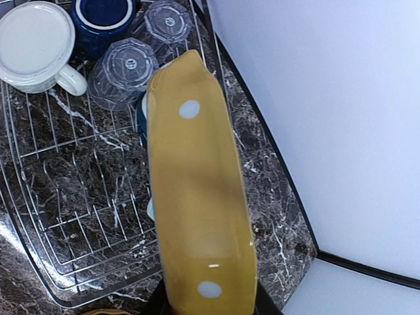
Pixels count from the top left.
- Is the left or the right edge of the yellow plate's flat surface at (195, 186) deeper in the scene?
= Left.
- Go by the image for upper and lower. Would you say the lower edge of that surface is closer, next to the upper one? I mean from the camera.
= Yes.
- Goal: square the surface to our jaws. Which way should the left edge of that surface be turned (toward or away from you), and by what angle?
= Turn it 14 degrees toward me.
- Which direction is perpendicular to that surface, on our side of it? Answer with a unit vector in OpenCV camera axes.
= [-0.23, -0.27, -0.93]
